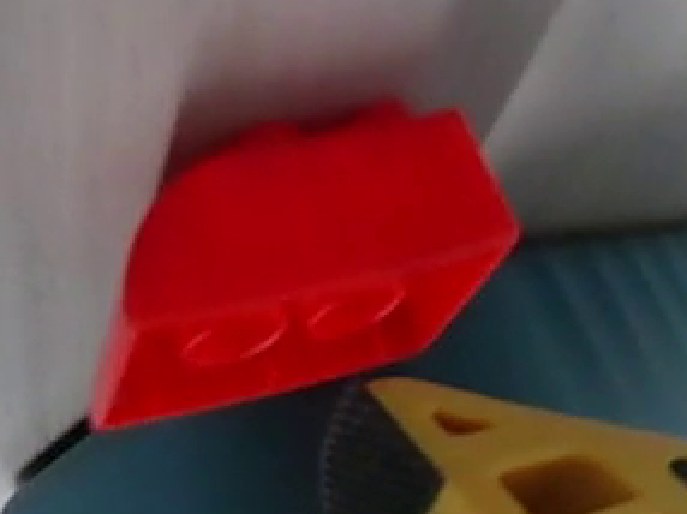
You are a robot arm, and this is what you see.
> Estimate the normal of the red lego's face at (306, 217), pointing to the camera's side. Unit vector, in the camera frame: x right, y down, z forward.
x=0.28, y=-0.47, z=-0.84
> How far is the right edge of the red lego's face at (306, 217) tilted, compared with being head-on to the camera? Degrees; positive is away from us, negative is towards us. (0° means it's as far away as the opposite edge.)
17
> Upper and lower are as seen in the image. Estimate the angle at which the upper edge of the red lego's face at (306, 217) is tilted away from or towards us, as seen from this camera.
Away by 31 degrees
